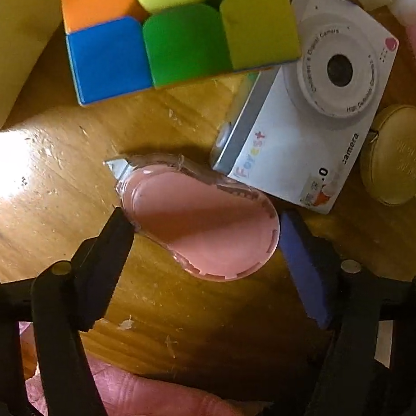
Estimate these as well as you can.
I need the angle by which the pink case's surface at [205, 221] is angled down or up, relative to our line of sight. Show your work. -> Normal (right, down, forward): [0.10, 0.41, -0.91]
Result: down by 27°
